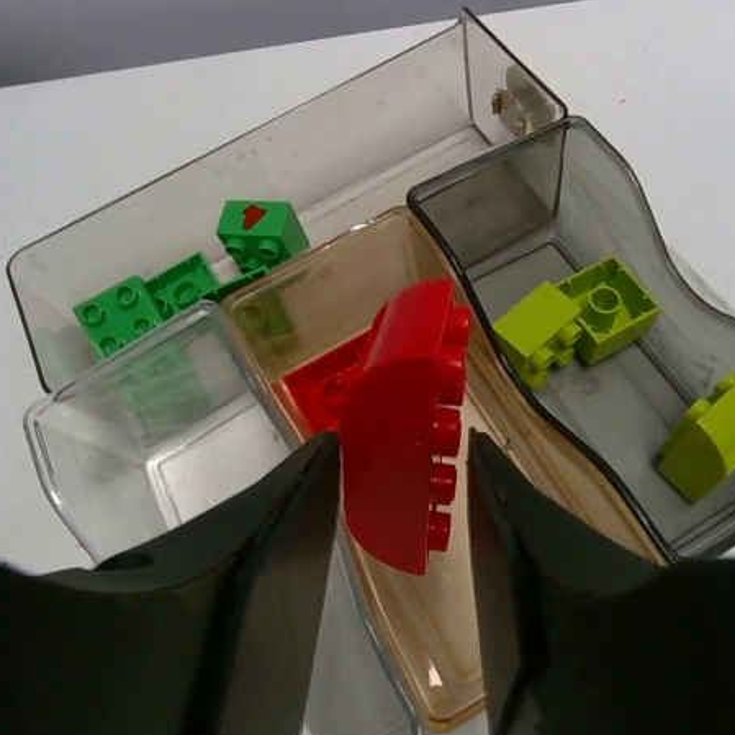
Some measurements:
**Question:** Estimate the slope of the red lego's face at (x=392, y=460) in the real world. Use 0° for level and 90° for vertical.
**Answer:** 55 degrees

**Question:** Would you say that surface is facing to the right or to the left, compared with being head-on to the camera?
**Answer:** left

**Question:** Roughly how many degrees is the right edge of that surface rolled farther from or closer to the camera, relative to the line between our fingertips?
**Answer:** 24 degrees closer

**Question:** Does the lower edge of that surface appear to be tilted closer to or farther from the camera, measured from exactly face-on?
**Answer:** farther

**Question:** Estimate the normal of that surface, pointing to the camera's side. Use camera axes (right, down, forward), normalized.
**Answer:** (-0.49, 0.44, -0.76)

